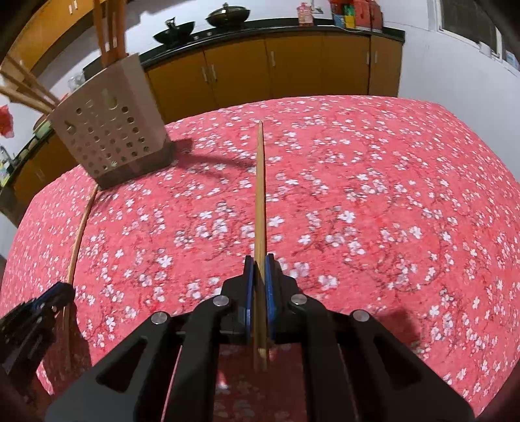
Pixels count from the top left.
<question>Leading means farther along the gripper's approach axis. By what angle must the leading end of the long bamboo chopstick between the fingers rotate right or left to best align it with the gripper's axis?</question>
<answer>0 degrees</answer>
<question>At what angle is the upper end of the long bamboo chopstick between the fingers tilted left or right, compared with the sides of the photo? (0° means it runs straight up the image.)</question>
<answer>0 degrees</answer>
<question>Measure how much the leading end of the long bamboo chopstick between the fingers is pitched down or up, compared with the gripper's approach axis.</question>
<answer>up by 35 degrees</answer>
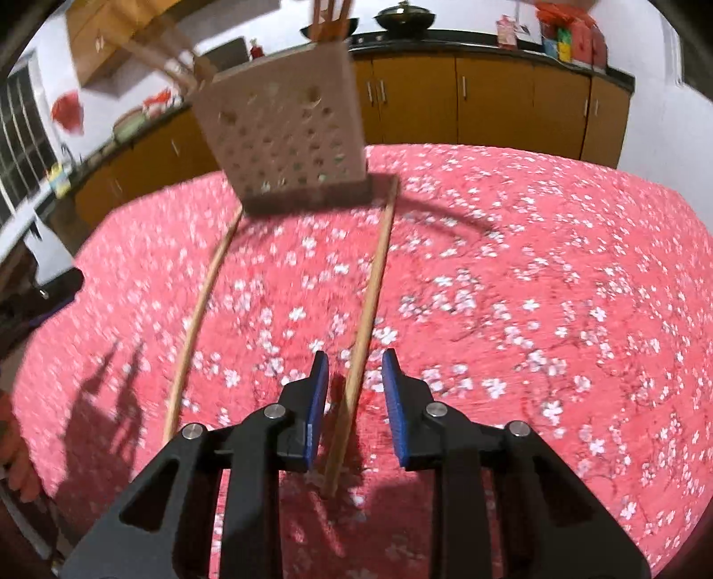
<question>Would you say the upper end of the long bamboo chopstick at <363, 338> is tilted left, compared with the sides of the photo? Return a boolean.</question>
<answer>false</answer>
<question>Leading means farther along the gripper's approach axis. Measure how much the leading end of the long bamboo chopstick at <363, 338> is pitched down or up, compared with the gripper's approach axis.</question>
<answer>up by 38 degrees</answer>
